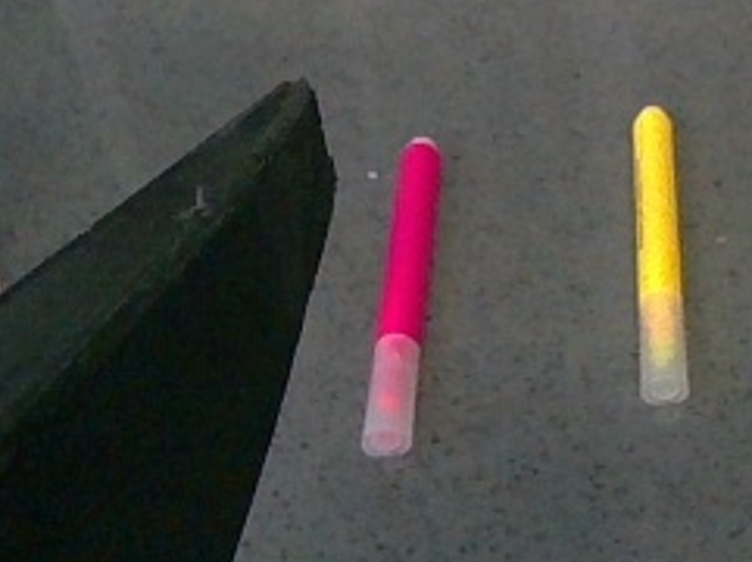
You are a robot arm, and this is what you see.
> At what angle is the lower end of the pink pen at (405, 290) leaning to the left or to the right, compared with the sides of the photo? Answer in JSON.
{"direction": "left", "degrees": 7}
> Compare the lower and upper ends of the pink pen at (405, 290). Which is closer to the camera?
Lower.
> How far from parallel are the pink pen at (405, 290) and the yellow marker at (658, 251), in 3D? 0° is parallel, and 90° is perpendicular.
2°.
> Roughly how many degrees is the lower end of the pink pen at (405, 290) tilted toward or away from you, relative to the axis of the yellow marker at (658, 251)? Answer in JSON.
{"direction": "none", "degrees": 0}
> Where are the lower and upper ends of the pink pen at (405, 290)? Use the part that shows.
(384, 454) and (425, 138)
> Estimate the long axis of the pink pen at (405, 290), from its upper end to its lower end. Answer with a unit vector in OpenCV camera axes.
x=-0.09, y=0.77, z=-0.64
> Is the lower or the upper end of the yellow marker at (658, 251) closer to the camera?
Lower.
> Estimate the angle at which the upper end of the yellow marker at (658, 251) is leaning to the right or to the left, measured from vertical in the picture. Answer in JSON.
{"direction": "left", "degrees": 2}
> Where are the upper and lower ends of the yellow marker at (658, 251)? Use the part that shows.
(652, 107) and (664, 404)
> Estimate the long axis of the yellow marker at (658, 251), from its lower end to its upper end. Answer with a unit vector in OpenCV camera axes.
x=0.12, y=-0.76, z=0.64
